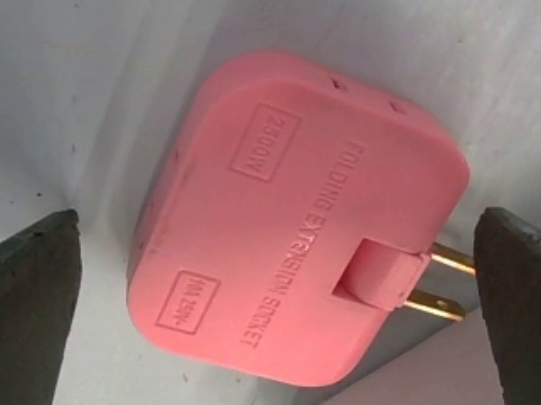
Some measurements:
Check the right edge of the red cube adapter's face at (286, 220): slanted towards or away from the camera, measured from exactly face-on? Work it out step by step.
Normal (right, down, forward): [0.14, 0.50, -0.85]
Result: away from the camera
